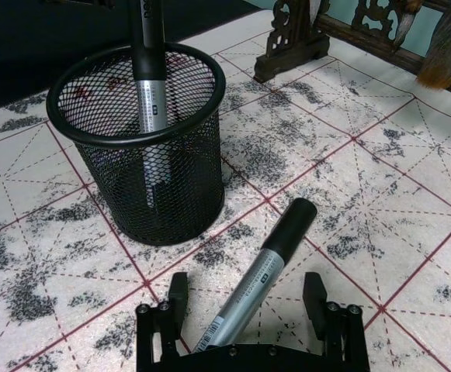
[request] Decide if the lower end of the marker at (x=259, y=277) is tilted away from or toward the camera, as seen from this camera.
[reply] Toward the camera
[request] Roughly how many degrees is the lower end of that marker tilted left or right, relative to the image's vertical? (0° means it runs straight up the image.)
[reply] Left by 32 deg
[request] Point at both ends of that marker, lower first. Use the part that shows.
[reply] (x=206, y=361) and (x=308, y=200)
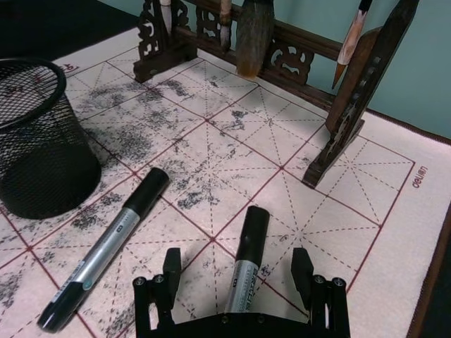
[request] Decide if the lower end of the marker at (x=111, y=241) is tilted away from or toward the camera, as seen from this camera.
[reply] Toward the camera
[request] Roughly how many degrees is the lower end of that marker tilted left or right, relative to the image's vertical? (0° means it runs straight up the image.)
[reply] Left by 37 deg
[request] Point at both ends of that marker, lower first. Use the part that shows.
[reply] (x=44, y=330) and (x=163, y=171)
